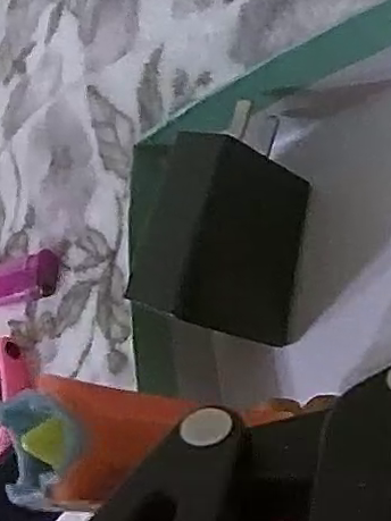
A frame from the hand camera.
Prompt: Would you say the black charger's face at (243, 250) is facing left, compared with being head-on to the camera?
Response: no

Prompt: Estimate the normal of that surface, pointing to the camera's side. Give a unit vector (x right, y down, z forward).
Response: x=0.59, y=0.08, z=-0.81

